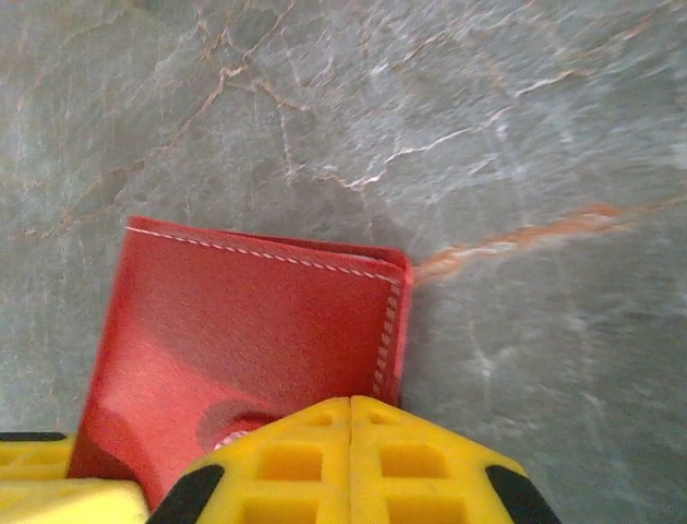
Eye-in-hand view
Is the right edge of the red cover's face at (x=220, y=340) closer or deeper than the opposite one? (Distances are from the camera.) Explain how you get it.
Normal (right, down, forward): (-0.23, -0.11, -0.97)
Result: closer

